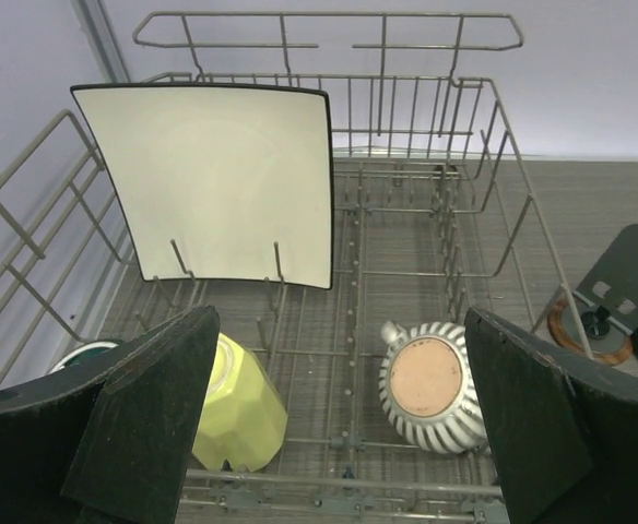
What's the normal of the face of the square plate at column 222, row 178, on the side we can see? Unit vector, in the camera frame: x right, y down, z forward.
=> (-0.11, 0.62, -0.78)
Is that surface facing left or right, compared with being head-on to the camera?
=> left
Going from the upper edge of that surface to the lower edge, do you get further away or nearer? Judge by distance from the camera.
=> further away
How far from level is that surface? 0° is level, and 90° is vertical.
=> 79 degrees
